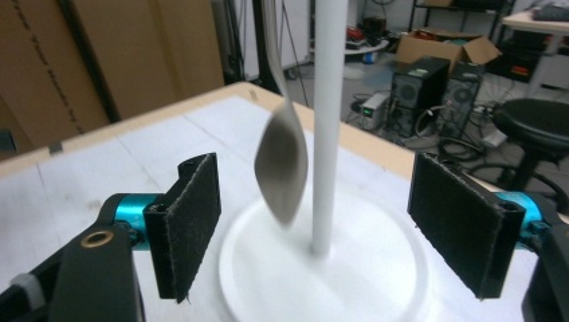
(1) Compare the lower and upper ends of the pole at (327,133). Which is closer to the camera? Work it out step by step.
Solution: Ends: lower (320,257); upper (333,0)
Axis, upper to lower (right, down, forward): x=0.04, y=0.81, z=0.58
Result: the upper end
